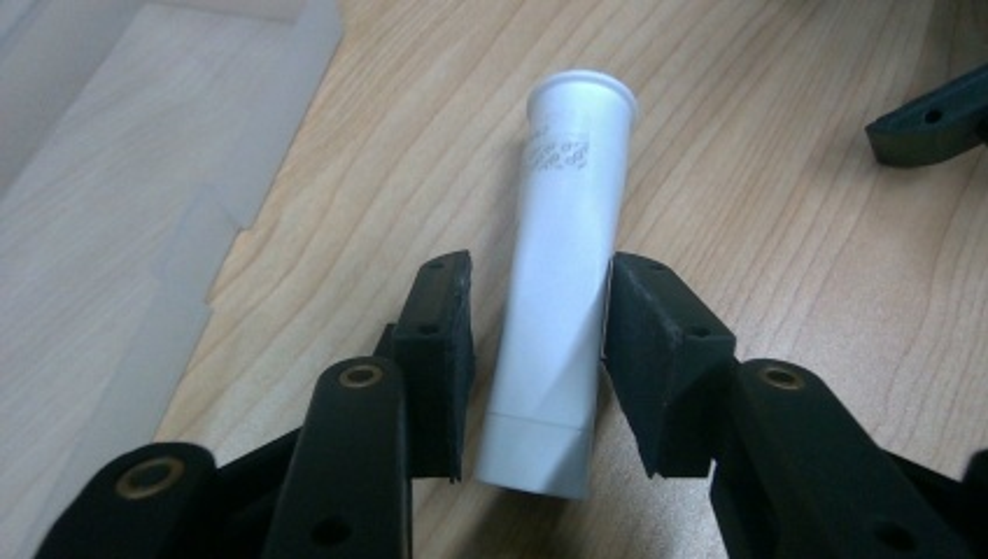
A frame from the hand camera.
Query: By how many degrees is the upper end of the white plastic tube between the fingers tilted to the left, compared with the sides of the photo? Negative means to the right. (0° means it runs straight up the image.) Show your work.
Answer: Ends: upper (x=585, y=71); lower (x=535, y=492)
Result: -7
